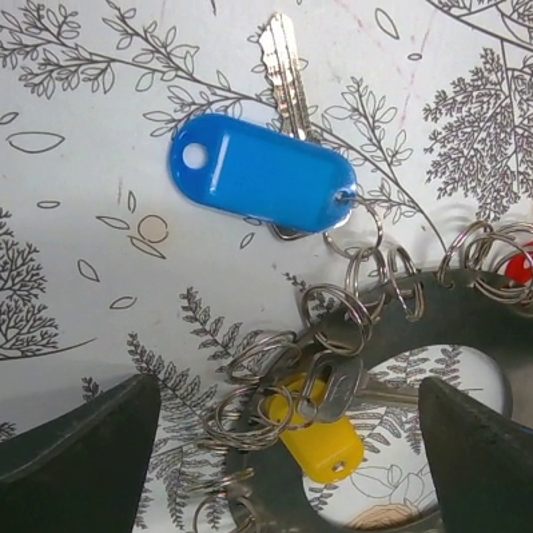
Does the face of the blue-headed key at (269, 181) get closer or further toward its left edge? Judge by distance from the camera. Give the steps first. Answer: Normal (right, down, forward): [0.27, 0.33, -0.91]
Result: closer
